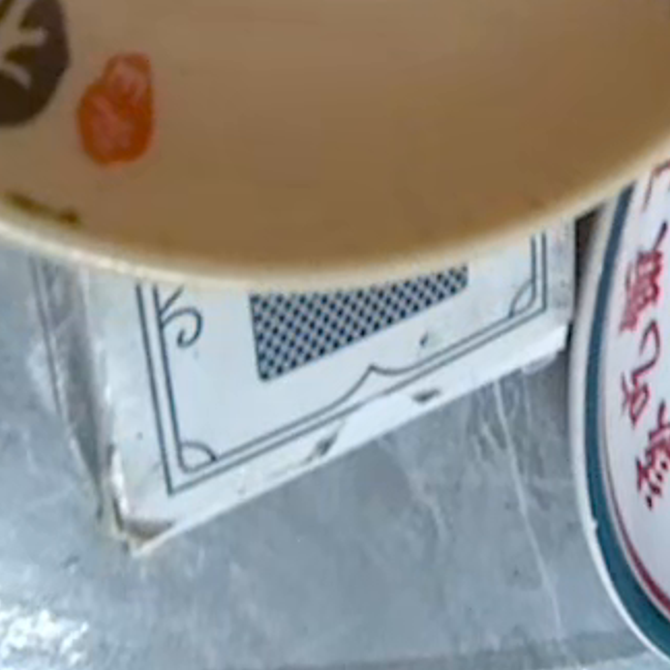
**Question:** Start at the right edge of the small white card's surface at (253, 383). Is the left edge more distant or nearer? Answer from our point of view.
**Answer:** nearer

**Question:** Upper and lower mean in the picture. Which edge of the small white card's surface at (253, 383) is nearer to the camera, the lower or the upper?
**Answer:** the upper edge

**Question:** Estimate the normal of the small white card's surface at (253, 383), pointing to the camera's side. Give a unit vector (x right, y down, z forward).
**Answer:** x=0.49, y=0.50, z=-0.72

